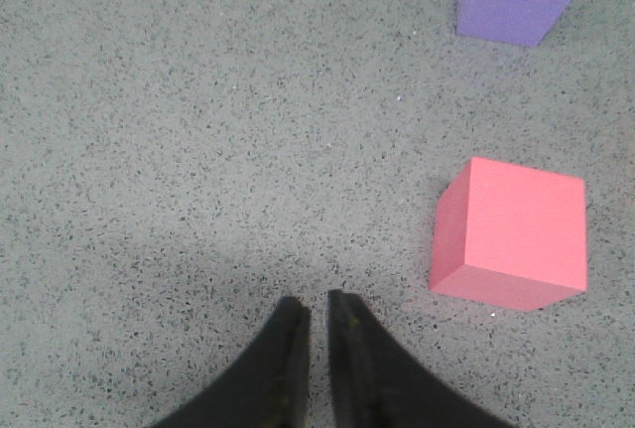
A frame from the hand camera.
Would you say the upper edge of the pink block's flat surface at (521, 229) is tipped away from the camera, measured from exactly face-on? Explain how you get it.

Normal (right, down, forward): x=0.06, y=-0.36, z=-0.93
Result: yes

